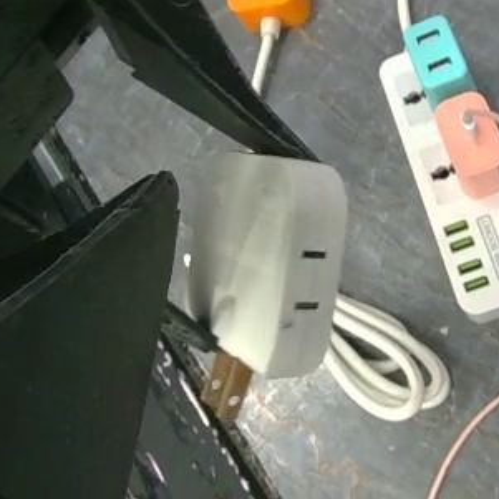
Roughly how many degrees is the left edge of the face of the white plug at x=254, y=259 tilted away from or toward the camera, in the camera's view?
Away by 60 deg.
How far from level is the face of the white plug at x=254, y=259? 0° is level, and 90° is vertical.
38 deg.
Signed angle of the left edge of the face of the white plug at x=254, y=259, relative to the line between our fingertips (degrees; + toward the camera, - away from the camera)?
-52
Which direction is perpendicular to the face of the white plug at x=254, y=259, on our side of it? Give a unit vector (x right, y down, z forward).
x=-0.87, y=-0.04, z=-0.49
